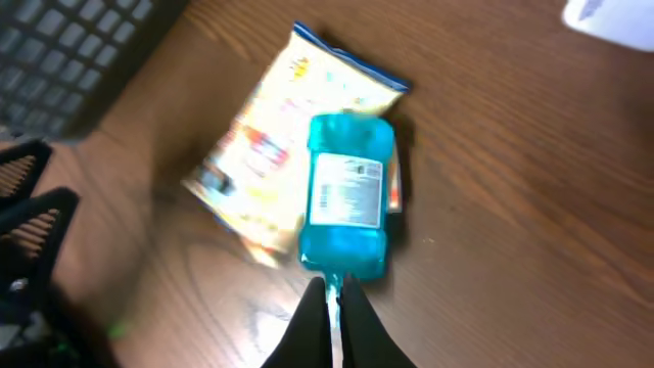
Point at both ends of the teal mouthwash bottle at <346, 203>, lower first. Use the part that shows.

<339, 294> and <353, 113>

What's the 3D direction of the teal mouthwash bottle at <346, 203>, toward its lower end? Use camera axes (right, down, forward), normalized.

(-0.09, 0.97, -0.24)

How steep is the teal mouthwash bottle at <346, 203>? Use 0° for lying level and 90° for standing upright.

4°

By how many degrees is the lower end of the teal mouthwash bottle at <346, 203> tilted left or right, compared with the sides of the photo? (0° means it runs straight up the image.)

4° left

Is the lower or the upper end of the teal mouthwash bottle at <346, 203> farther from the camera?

the upper end

